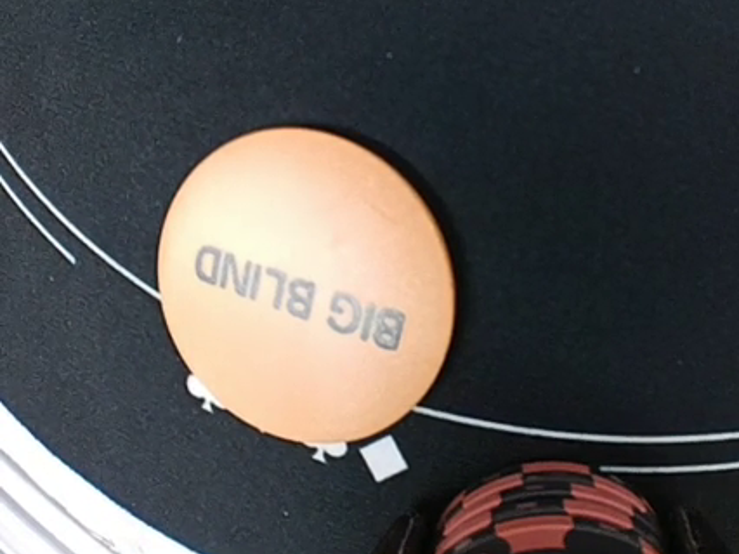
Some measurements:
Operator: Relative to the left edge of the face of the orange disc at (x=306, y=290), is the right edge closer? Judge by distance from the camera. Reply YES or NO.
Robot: YES
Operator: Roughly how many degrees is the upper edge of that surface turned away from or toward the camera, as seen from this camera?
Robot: Toward by 15°.
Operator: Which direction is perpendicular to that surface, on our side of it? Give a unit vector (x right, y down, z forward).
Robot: (-0.26, 0.22, -0.94)
